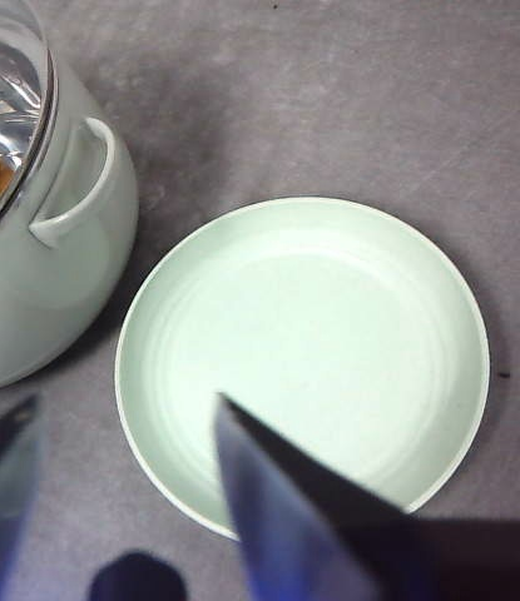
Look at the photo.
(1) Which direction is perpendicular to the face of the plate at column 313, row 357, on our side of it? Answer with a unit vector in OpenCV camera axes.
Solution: [-0.21, -0.38, -0.90]
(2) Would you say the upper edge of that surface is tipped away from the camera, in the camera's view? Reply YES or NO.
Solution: YES
